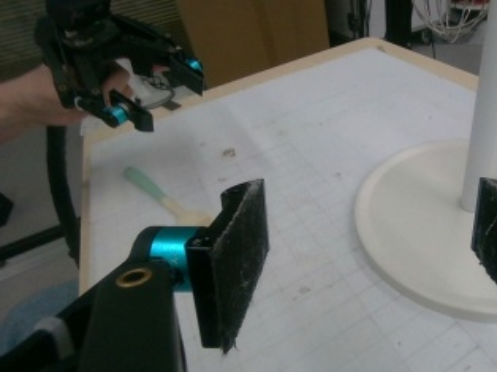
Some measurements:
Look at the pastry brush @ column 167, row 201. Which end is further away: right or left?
left
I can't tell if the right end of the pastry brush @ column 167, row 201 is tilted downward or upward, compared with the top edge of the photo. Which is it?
down
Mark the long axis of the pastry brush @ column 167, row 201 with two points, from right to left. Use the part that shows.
column 204, row 230 and column 126, row 169
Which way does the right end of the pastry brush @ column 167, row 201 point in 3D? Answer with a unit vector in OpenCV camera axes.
[0.60, 0.34, -0.72]
